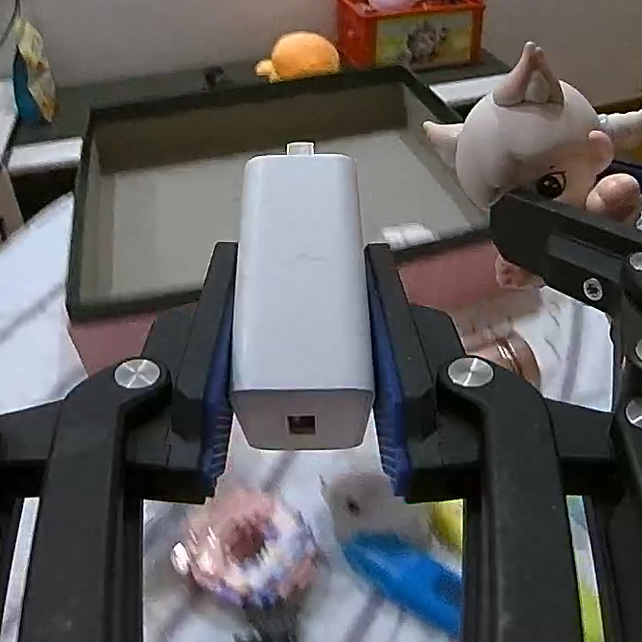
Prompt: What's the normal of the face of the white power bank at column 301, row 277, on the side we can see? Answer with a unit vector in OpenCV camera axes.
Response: [0.00, -0.48, -0.88]

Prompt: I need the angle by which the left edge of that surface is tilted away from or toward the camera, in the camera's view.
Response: 2° away from the camera

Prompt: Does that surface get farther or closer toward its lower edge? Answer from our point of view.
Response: Closer

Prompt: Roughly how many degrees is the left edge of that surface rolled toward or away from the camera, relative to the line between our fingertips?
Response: 2° away from the camera

